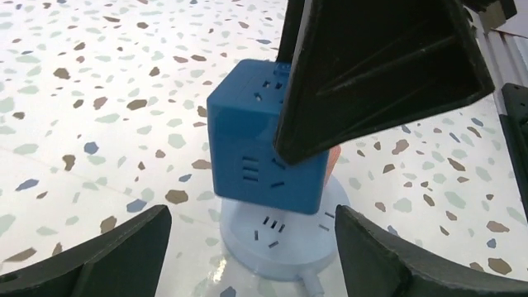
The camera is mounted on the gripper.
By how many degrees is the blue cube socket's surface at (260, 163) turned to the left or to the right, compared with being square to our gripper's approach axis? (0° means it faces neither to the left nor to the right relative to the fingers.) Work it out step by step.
Normal (right, down, forward): [-0.22, 0.50, -0.84]
Fingers: [0.00, -0.72, 0.69]
Result: 13 degrees to the left.

